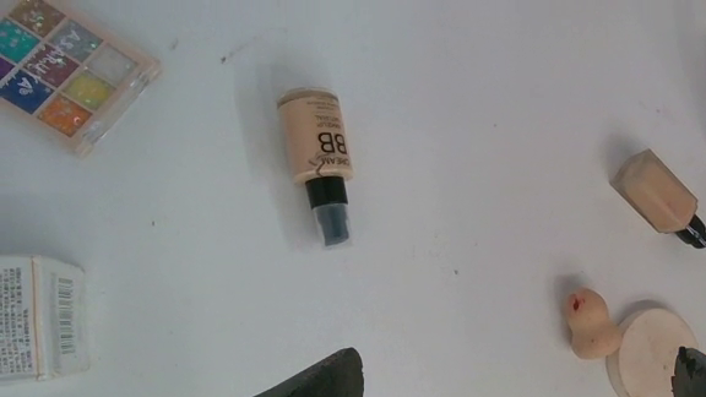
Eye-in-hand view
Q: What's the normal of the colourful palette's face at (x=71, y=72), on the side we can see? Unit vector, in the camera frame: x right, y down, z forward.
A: [0.13, -0.27, -0.95]
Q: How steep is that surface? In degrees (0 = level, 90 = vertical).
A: 2 degrees
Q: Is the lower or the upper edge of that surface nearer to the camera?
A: lower
